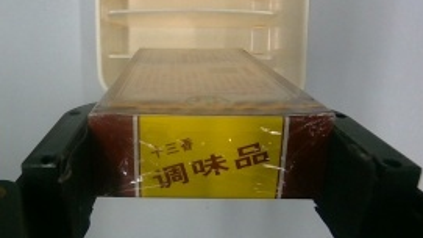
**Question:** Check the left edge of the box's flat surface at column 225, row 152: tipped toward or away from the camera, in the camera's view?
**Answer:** Toward.

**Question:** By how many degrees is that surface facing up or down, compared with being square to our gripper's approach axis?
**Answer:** 0°.

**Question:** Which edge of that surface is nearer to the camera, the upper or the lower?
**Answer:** Upper.

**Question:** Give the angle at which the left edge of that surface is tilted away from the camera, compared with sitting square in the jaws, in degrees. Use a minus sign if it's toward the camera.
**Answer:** 0

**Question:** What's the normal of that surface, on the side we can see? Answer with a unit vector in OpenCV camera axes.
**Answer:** x=0.12, y=0.32, z=-0.94

